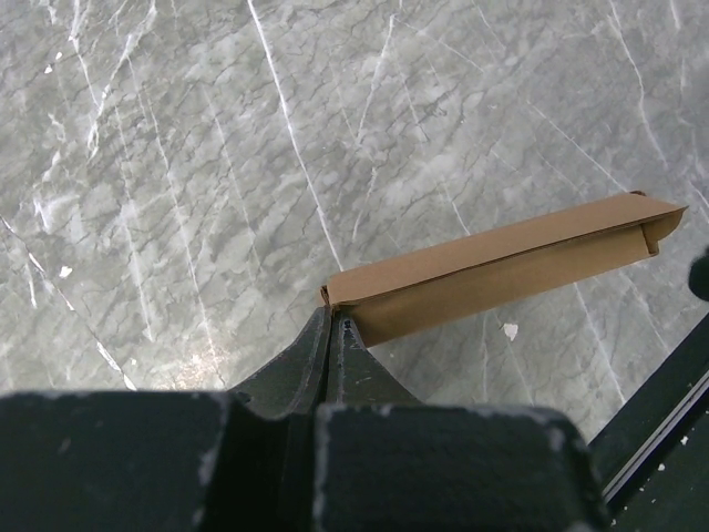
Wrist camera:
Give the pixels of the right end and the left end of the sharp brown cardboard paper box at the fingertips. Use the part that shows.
x=685, y=208 and x=328, y=320
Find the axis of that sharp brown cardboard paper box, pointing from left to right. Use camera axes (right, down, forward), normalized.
[0.95, -0.28, 0.14]
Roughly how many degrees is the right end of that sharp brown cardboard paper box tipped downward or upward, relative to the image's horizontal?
17° upward
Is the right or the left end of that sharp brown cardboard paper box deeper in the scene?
The right end
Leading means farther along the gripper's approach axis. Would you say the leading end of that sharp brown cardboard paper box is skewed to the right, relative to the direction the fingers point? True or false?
True
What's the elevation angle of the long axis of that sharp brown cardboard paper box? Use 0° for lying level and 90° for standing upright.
0°
